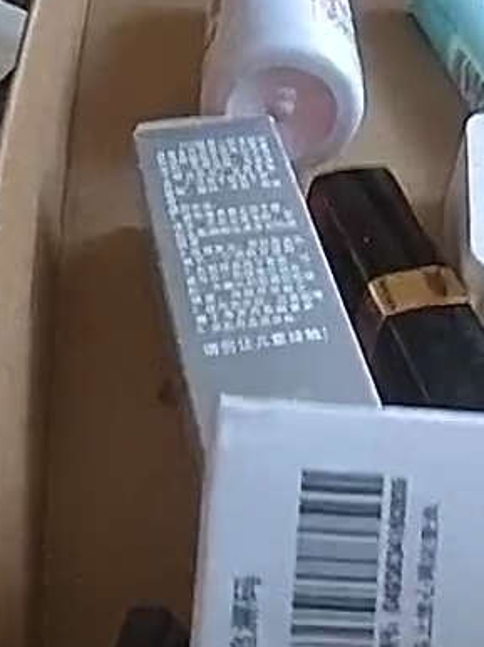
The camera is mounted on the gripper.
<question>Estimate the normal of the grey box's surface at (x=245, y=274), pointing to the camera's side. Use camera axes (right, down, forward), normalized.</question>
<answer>[0.04, -0.67, -0.74]</answer>
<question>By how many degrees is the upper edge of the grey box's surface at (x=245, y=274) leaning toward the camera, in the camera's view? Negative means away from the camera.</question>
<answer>-45</answer>
